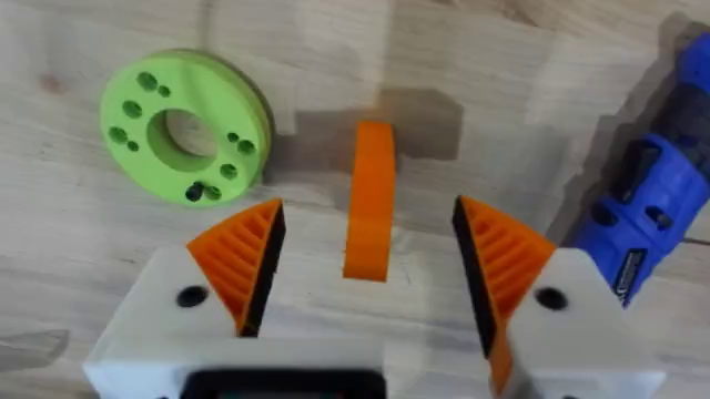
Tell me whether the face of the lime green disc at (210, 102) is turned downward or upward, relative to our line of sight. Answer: down
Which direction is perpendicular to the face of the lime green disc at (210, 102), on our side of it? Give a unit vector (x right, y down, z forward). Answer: [-0.04, 0.53, -0.84]
